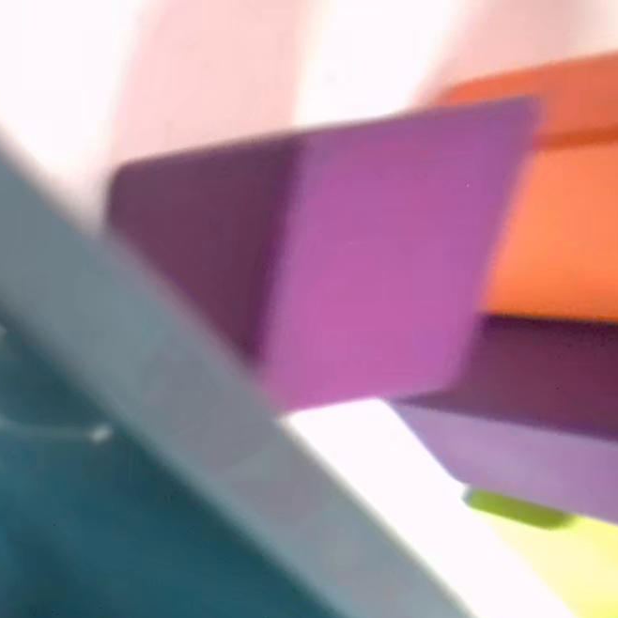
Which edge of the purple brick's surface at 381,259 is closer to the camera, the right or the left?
left
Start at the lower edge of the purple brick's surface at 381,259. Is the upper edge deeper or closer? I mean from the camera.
closer
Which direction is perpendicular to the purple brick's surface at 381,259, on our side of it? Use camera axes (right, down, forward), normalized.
x=0.74, y=0.16, z=-0.66
